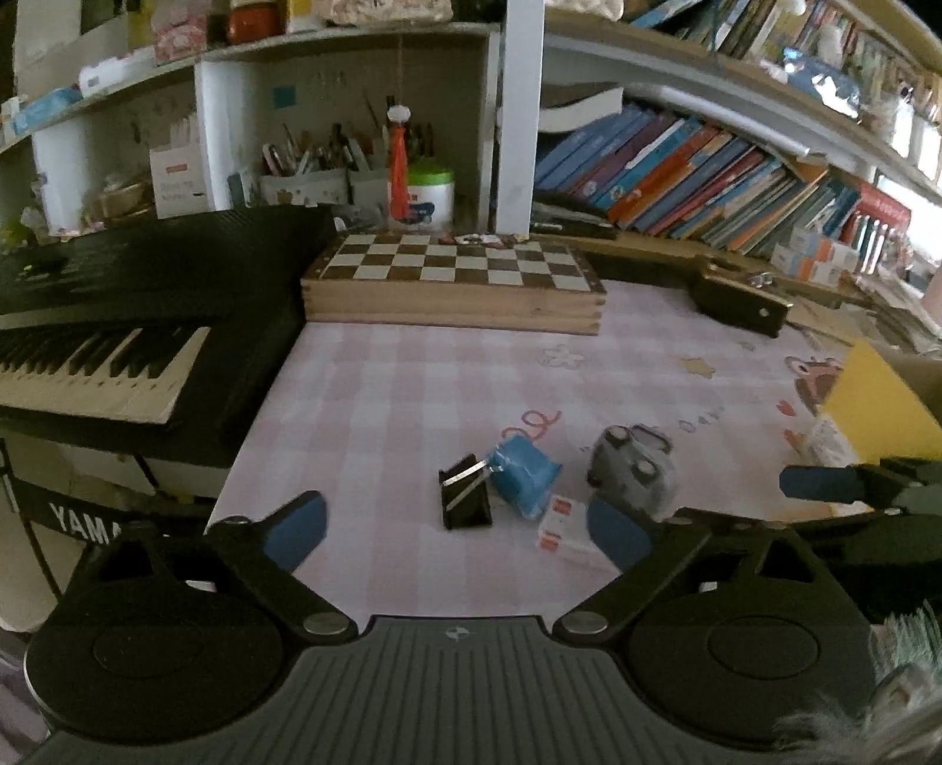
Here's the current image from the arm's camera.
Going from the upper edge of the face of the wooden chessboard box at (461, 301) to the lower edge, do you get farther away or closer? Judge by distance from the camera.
Farther away.
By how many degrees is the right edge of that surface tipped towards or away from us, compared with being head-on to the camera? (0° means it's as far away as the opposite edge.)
Towards us by 1°.
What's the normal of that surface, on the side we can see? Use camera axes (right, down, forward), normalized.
(0.00, 0.53, -0.85)
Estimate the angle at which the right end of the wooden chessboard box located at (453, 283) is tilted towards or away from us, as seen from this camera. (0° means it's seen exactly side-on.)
Towards us by 4°.
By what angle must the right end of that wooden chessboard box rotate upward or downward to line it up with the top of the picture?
Turn it upward by 4°.
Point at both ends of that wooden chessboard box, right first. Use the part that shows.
(605, 298) and (302, 278)
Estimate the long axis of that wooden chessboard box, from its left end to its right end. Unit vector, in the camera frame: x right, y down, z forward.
(1.00, 0.08, 0.00)
